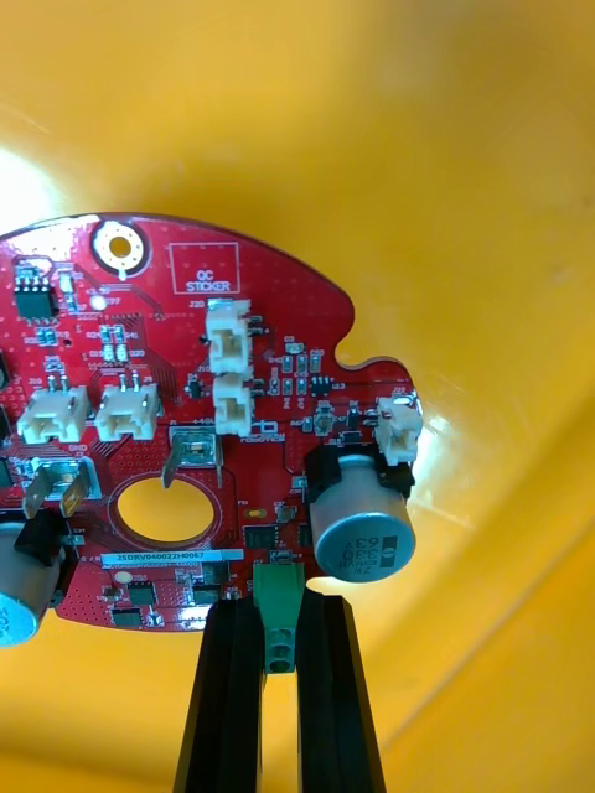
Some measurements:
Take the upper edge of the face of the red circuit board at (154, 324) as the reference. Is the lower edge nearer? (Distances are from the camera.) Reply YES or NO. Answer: NO
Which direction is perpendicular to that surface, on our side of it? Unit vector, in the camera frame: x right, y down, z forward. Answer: (0.09, 0.48, -0.87)
